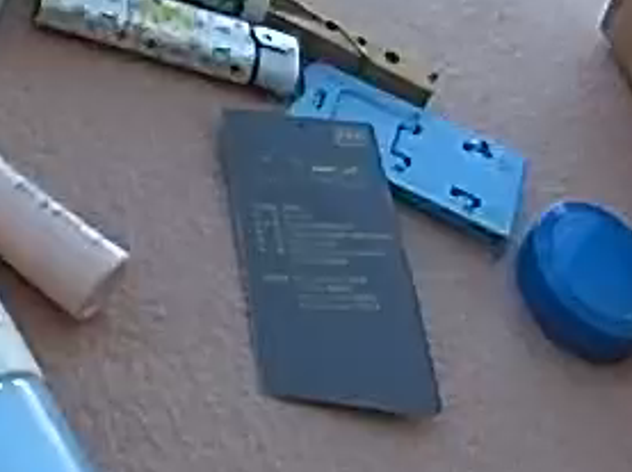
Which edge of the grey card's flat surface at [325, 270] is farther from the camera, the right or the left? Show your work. Normal (right, down, forward): [0.32, -0.59, -0.74]
Result: Right
